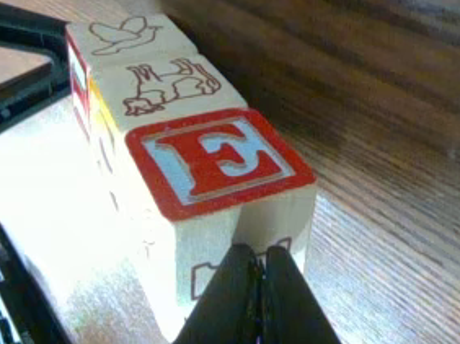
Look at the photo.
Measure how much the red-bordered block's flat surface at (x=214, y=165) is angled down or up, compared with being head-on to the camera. 52° up.
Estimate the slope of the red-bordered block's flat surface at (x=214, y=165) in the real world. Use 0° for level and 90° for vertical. 87°.
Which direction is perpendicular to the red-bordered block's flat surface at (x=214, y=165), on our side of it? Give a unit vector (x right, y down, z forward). (0.01, -0.78, -0.63)
